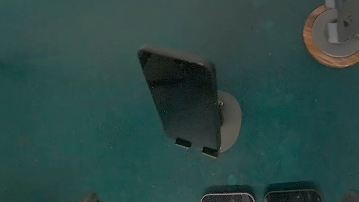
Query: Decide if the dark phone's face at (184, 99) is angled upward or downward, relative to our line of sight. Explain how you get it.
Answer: Normal (right, down, forward): (-0.38, 0.78, -0.51)
Result: Down
